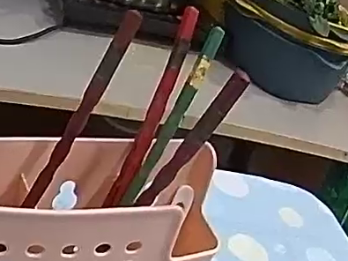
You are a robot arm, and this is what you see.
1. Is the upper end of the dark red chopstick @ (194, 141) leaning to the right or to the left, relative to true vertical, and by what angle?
20 deg right.
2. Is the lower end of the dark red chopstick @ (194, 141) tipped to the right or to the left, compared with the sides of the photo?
Left.
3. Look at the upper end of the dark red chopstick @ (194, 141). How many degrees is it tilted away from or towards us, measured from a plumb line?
3 deg away.
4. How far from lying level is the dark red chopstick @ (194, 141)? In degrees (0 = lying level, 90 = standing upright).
70 deg.
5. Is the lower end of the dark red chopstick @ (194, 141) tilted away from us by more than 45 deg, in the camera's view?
No.
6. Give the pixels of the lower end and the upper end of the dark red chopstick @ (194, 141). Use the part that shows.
(139, 206) and (245, 73)
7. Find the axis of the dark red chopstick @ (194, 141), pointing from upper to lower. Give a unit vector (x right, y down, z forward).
[-0.59, 0.71, 0.38]
